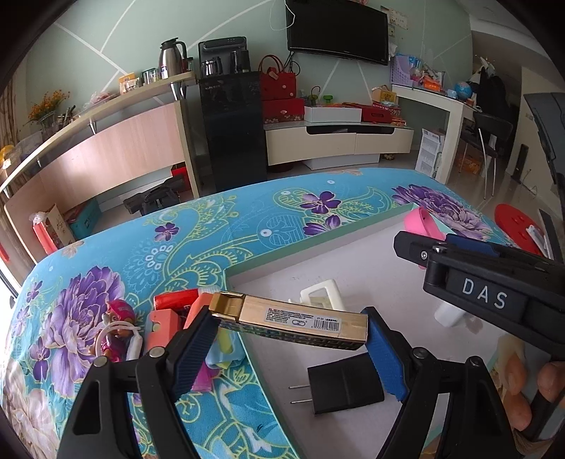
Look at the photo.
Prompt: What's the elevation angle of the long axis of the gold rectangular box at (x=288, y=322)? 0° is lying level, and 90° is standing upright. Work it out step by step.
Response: Ends: right (x=367, y=335); left (x=210, y=302)
Axis, left to right (right, down, forward): [0.97, 0.16, -0.15]
Up: [-0.05, -0.77, -0.64]
Result: 4 deg

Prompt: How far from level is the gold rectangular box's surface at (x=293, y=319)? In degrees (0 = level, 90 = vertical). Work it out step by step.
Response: Normal (right, down, forward): [-0.01, -0.68, -0.74]
Up: [-0.05, -0.77, -0.64]
Result: 8 deg

